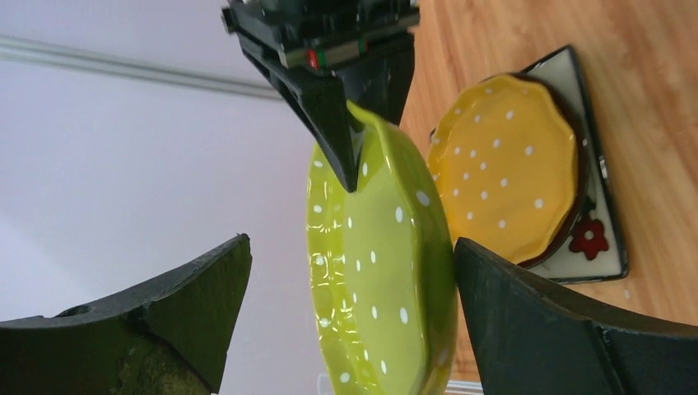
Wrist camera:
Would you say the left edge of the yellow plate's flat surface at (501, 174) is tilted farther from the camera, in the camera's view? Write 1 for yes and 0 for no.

1

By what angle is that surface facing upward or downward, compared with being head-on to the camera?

3° upward

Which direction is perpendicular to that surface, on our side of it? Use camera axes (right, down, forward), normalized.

x=-0.91, y=0.00, z=-0.41

